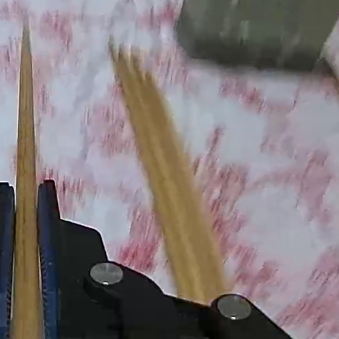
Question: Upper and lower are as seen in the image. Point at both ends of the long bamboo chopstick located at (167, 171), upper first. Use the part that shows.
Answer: (120, 39) and (206, 304)

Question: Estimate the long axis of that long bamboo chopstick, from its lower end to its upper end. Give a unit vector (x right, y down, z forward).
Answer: [-0.28, -0.81, 0.51]

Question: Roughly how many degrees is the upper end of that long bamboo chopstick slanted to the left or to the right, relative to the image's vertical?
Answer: to the left by 18°

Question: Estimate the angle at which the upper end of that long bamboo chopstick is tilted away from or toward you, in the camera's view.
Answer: away from me by 34°

